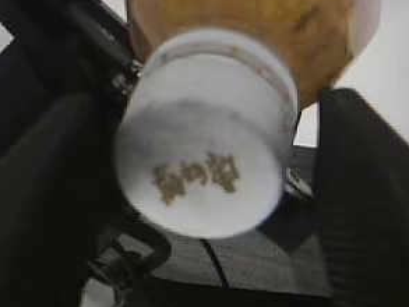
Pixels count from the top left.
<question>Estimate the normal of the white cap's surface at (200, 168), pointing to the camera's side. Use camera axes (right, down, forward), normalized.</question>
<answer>(-0.18, 0.51, -0.84)</answer>
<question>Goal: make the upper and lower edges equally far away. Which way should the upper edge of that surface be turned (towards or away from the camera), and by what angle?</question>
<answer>turn it 32 deg away from the camera</answer>
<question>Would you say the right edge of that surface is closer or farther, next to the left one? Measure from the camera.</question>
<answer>closer</answer>
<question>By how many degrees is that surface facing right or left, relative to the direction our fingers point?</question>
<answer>11 deg left</answer>
